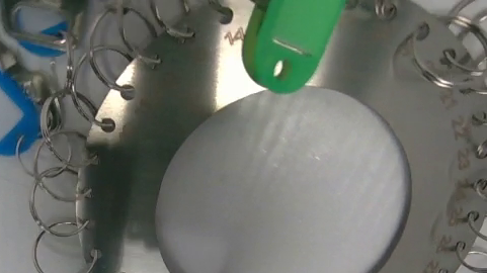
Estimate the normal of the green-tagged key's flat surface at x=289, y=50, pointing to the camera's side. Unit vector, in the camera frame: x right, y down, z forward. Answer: [0.24, 0.28, -0.93]
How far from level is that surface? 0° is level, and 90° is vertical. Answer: 8°
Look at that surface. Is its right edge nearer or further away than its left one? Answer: further away
